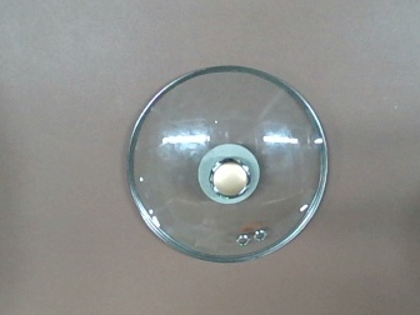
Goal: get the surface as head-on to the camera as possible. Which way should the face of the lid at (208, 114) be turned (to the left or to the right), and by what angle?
Turn it 1° to the left

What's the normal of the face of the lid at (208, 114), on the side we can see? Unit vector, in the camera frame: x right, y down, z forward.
x=0.01, y=0.16, z=-0.99

